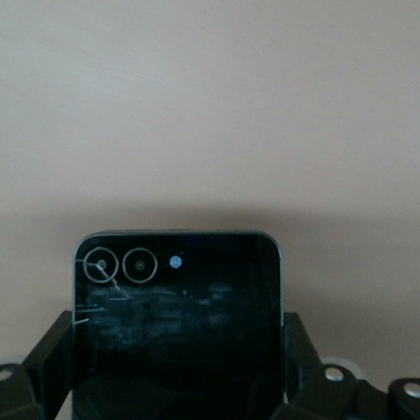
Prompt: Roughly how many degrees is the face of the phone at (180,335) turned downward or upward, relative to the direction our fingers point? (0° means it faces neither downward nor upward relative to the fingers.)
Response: 10 degrees upward

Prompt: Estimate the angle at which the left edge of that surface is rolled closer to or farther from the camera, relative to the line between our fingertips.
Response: 2 degrees closer to the camera

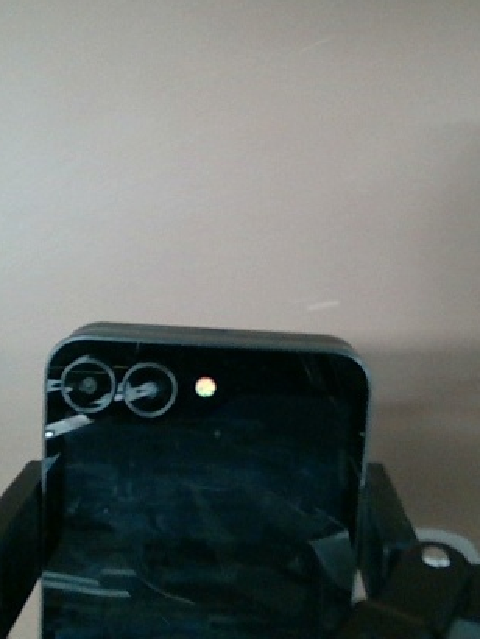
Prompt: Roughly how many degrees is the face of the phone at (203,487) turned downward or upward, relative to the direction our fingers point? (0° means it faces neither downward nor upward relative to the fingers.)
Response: 2 degrees upward

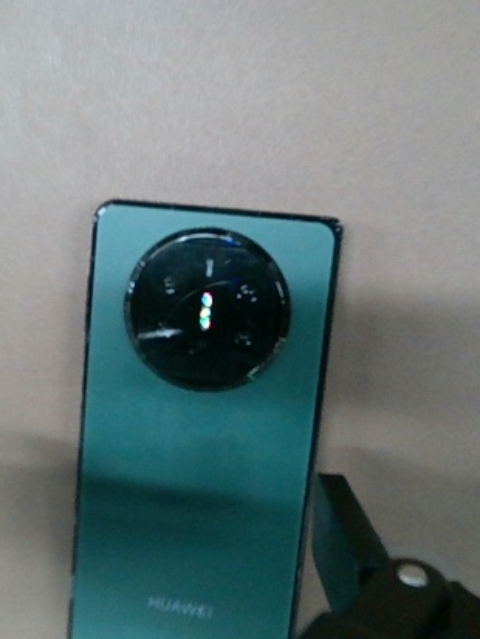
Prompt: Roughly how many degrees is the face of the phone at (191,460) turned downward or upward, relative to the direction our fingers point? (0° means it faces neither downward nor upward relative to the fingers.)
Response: 1 degree upward

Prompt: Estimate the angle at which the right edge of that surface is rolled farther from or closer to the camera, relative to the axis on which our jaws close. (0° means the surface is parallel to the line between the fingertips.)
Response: 7 degrees closer to the camera

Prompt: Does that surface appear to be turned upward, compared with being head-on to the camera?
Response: No

